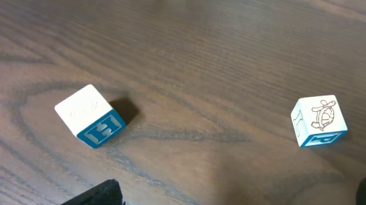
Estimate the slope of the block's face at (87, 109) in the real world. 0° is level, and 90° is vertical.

2 deg

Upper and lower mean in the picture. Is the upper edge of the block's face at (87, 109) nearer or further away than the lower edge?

Further away

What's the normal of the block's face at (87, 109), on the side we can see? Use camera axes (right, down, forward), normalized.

[-0.11, -0.47, -0.87]

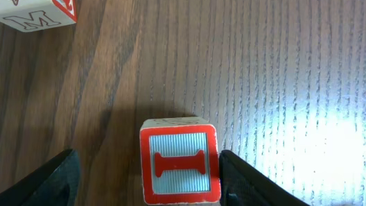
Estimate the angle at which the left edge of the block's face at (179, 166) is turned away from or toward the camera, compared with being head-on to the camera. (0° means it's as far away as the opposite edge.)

Toward by 4 deg

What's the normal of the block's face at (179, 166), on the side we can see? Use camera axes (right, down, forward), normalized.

[0.09, 0.05, -0.99]

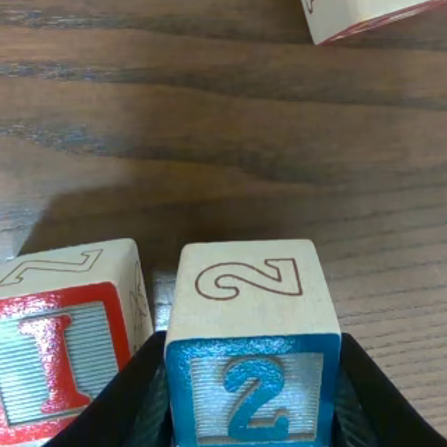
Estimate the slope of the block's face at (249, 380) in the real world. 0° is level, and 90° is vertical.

10 deg

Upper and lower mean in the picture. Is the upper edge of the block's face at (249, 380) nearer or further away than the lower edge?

Nearer

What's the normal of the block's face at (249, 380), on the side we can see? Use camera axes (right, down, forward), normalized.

[0.01, 0.38, -0.92]

